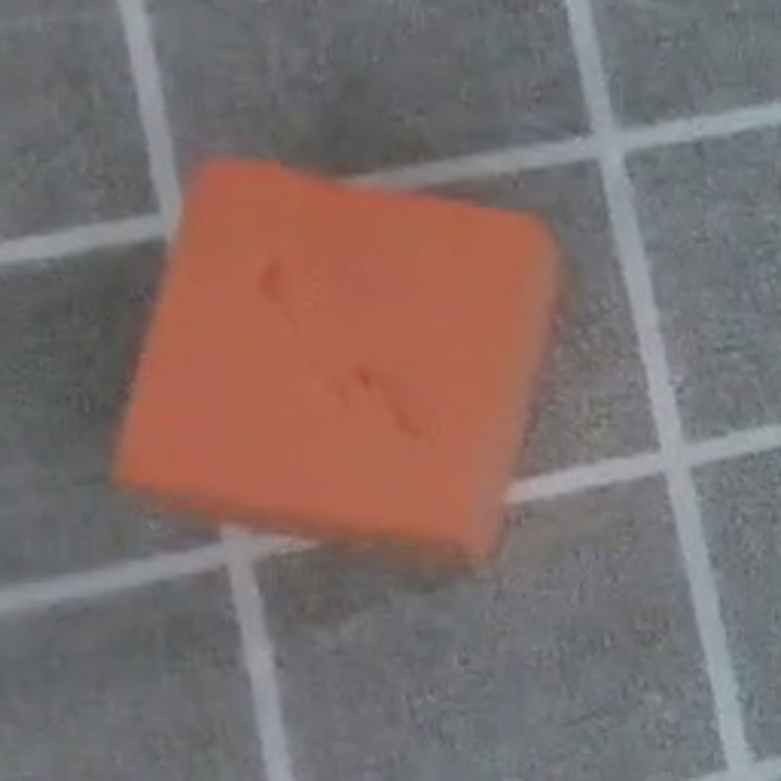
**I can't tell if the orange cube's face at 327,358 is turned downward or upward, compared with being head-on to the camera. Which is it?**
Up.

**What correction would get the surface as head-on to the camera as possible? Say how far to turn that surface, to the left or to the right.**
Turn it 6° right.

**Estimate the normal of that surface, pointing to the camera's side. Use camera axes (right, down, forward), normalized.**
[-0.09, -0.15, -0.99]

